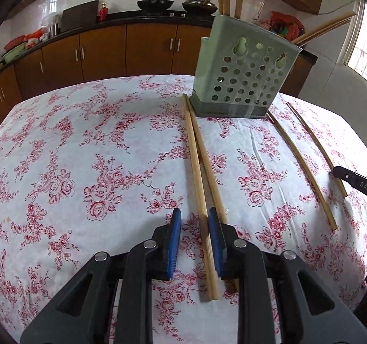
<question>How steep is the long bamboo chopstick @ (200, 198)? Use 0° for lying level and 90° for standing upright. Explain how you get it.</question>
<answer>Ends: upper (185, 95); lower (214, 299)
Axis, lower to upper (right, down, forward): x=-0.07, y=-0.81, z=0.58
Up: x=0.12, y=-0.58, z=-0.80
Result: 0 degrees</answer>
